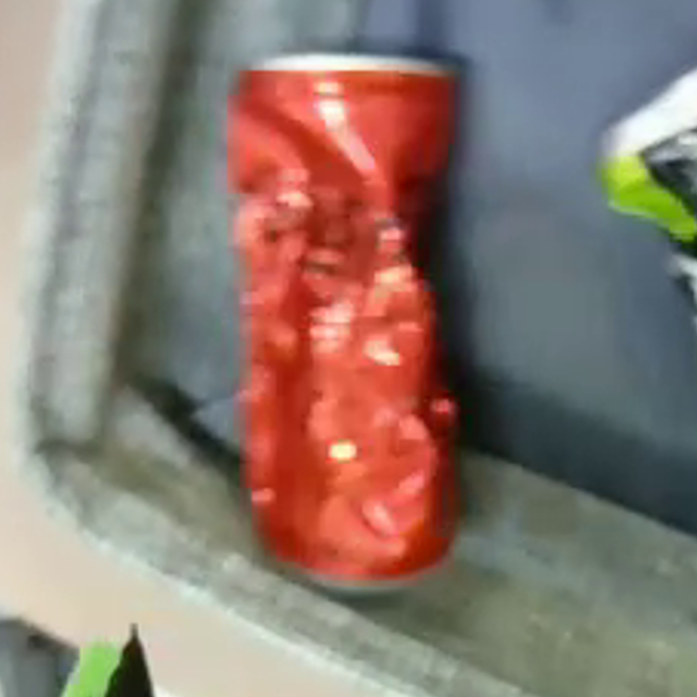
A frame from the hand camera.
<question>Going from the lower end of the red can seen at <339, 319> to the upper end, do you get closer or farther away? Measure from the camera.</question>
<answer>closer</answer>
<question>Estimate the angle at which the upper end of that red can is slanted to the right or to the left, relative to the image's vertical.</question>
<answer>3 deg left</answer>
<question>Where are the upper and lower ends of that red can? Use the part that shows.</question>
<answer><325, 55> and <353, 584></answer>
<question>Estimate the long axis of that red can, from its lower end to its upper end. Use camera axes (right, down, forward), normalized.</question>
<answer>[-0.05, -0.96, -0.26]</answer>
